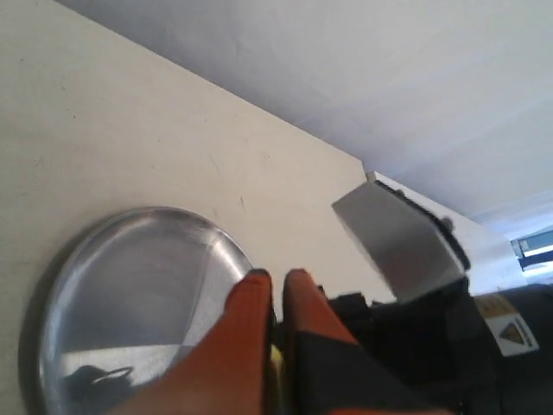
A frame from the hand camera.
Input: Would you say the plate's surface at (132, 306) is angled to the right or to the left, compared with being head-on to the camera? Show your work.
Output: Normal (right, down, forward): x=0.77, y=-0.33, z=-0.55
Result: to the right
